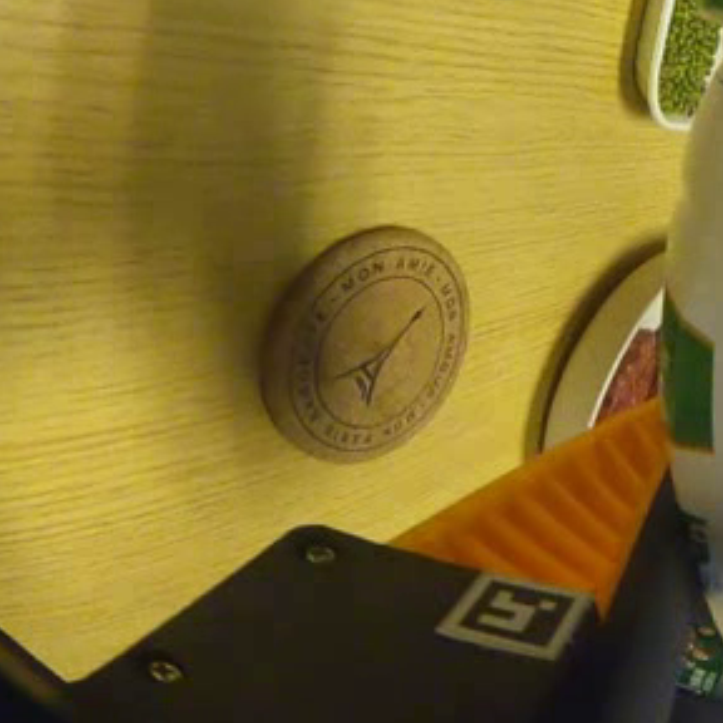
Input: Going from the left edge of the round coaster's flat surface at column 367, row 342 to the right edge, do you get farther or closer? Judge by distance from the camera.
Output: farther
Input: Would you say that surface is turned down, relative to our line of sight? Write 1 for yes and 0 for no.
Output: 1
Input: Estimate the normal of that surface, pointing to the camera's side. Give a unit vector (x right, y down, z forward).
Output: x=0.73, y=0.31, z=-0.61
